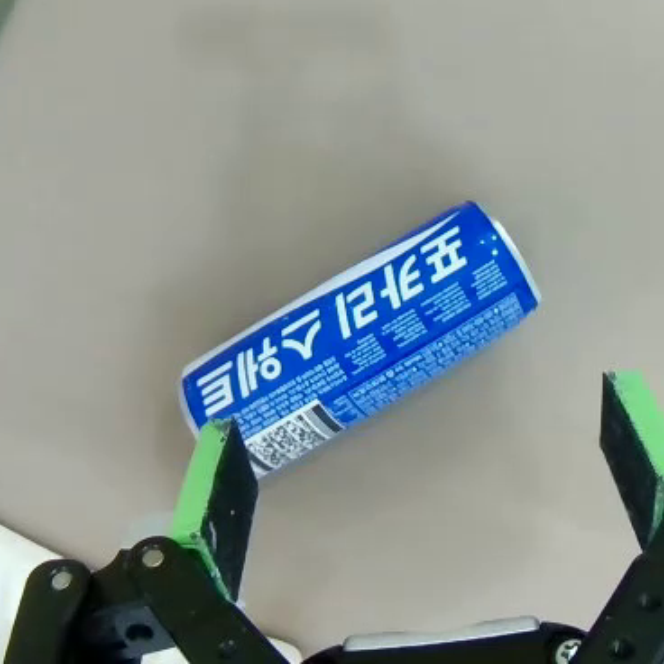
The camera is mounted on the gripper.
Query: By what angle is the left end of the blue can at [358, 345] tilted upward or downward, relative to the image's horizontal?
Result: down by 32 degrees
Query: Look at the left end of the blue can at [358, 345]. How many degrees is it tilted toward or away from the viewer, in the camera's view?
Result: away by 5 degrees
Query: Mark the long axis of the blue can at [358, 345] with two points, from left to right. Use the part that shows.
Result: [201, 442] and [513, 245]
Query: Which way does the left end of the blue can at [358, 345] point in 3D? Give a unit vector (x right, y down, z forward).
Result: [-0.84, 0.53, 0.10]
